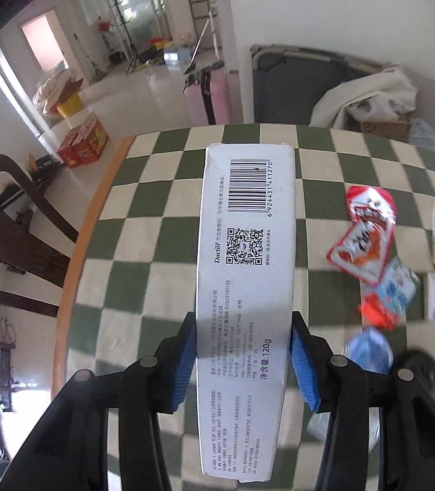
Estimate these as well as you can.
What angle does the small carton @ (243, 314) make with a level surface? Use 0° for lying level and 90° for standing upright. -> 18 degrees.
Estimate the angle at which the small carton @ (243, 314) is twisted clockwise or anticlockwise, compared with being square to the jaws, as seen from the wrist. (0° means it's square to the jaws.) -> 2 degrees clockwise.
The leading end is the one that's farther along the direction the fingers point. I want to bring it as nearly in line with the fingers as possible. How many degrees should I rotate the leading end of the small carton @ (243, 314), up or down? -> Turn it 70 degrees down.
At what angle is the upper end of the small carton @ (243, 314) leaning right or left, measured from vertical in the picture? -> 2 degrees right.
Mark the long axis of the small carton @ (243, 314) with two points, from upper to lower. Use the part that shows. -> (248, 142) and (237, 481)
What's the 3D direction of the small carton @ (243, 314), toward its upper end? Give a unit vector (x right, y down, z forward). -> x=0.04, y=-0.99, z=0.12
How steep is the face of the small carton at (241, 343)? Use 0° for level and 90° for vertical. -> 17 degrees.
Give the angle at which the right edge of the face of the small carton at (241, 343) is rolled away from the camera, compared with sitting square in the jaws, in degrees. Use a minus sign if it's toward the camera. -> -5
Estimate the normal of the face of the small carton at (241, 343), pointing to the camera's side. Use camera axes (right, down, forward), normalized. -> x=-0.19, y=-0.15, z=-0.97
